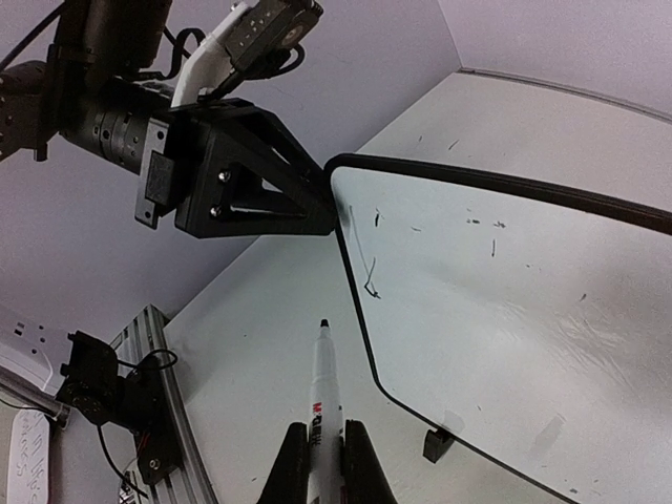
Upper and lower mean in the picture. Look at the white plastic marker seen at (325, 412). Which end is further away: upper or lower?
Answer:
Upper.
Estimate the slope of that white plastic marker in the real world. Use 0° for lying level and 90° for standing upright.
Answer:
20 deg.
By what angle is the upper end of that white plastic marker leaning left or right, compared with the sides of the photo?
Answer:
1 deg left.
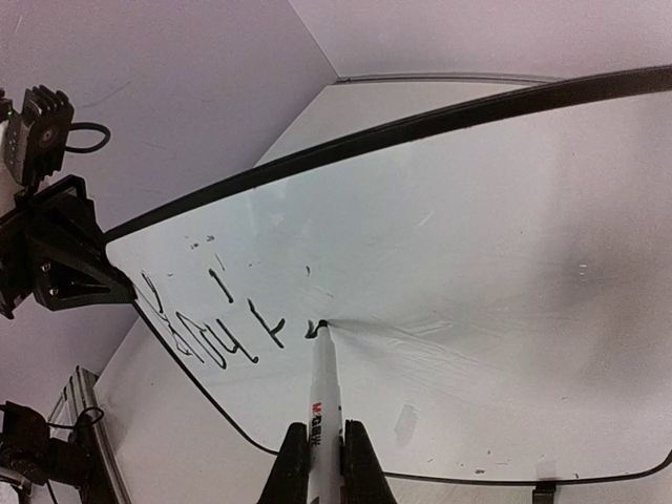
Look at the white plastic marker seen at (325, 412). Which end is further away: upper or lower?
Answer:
Upper.
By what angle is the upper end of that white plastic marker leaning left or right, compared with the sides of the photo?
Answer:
0 deg.
